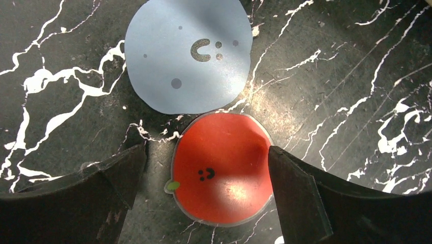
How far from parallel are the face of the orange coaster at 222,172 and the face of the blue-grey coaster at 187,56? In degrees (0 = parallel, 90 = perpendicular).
2°
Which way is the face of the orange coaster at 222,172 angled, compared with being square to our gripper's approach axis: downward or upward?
upward
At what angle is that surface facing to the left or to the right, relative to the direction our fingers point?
to the right by 4°
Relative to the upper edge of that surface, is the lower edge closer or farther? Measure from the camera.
farther
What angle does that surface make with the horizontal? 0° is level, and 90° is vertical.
1°
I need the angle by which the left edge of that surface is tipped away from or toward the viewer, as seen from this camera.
toward the viewer by 5°
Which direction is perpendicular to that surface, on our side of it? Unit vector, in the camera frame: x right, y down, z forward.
x=0.06, y=0.17, z=-0.98
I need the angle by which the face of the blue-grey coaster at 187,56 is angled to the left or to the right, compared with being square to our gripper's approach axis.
to the right by 3°
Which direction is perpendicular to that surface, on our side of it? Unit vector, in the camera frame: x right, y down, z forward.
x=0.06, y=0.15, z=-0.99
